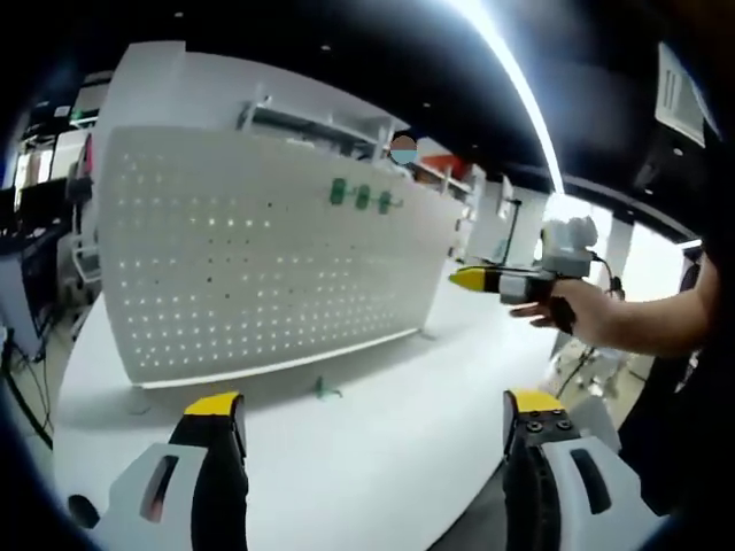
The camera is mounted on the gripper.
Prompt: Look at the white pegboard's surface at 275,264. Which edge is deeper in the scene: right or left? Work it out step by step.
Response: Normal (right, down, forward): (0.63, 0.36, -0.69)
Result: right

